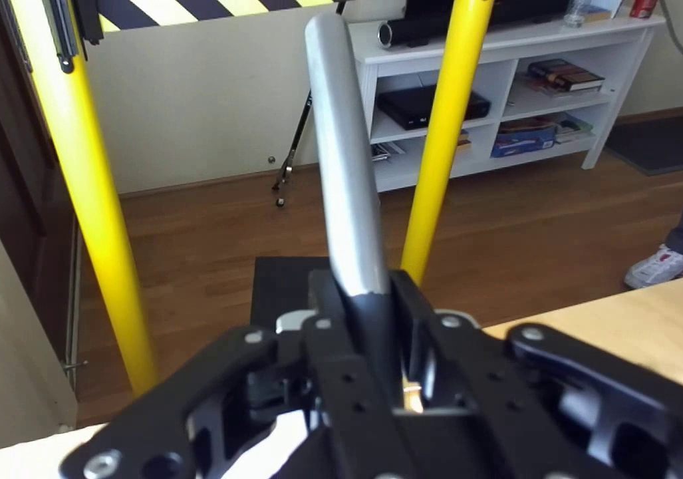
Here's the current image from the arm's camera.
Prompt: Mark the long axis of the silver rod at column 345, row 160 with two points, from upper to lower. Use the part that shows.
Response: column 325, row 13 and column 364, row 296

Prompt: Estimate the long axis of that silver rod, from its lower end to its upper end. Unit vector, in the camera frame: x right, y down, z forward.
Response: (-0.12, -0.96, 0.25)

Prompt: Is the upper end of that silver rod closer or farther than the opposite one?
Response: Farther

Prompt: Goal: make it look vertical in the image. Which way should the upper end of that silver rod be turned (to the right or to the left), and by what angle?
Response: Turn it to the right by 8 degrees

